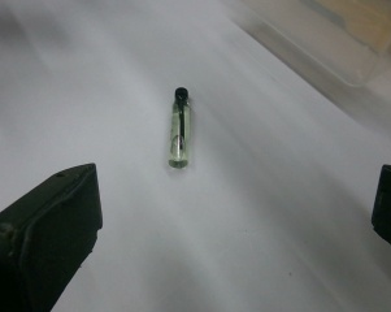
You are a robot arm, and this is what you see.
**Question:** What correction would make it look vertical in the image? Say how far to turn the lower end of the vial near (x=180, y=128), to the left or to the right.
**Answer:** Turn it to the right by 3°.

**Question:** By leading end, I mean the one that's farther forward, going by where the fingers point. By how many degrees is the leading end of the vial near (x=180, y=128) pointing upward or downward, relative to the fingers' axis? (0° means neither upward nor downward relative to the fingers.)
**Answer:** Upward by 39°.

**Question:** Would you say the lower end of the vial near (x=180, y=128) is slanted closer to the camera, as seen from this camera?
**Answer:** Yep.

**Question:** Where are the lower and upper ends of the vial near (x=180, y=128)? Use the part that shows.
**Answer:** (x=178, y=168) and (x=182, y=87)

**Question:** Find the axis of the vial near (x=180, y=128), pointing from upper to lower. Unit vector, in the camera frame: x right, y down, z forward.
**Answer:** [-0.02, 0.84, -0.54]

